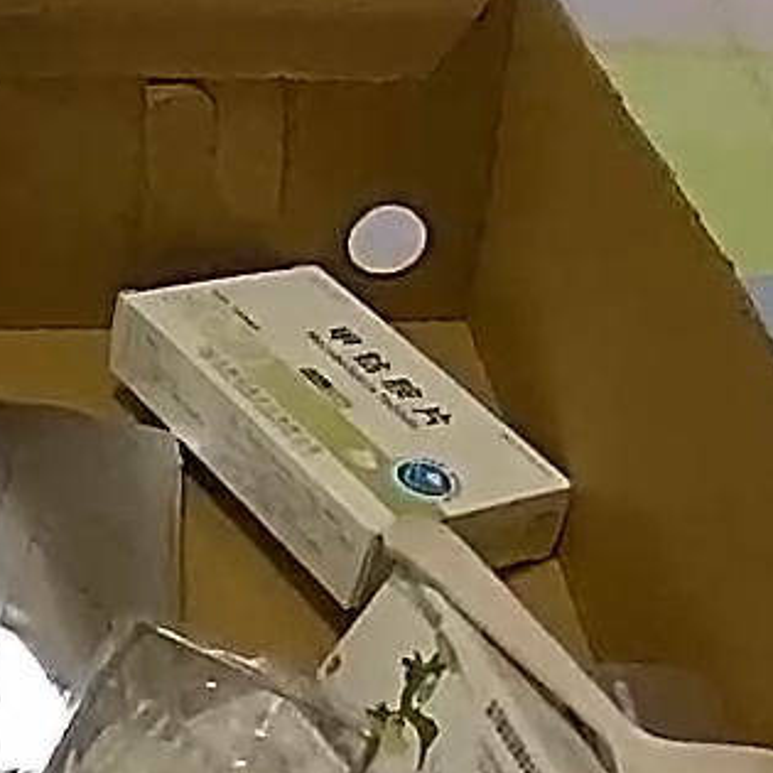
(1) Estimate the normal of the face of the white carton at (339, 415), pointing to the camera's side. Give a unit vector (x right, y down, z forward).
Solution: x=0.22, y=-0.84, z=-0.50
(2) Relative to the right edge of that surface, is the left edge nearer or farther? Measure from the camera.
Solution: Nearer.
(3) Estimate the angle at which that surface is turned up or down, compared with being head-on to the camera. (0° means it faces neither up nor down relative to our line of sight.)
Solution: 58 deg up.
